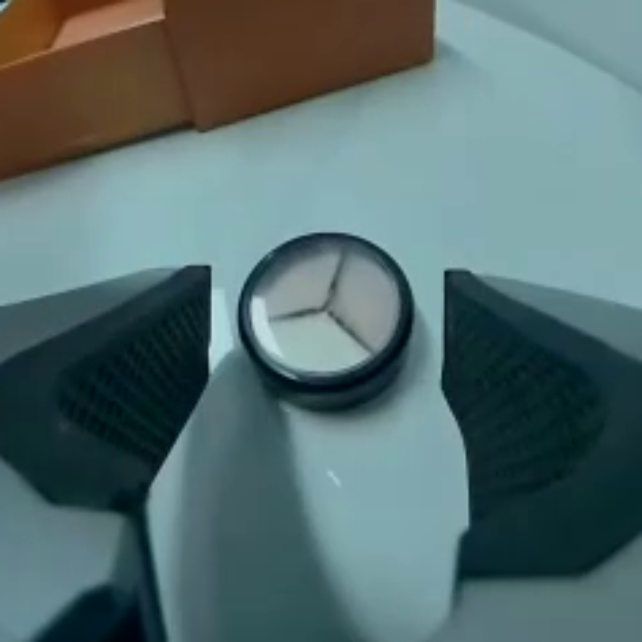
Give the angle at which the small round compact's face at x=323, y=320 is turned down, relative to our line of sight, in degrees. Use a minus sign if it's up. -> -24
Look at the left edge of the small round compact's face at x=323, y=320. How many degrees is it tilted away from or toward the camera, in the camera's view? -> away by 4 deg
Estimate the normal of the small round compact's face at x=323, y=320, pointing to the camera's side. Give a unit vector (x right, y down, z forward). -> x=-0.07, y=-0.41, z=-0.91
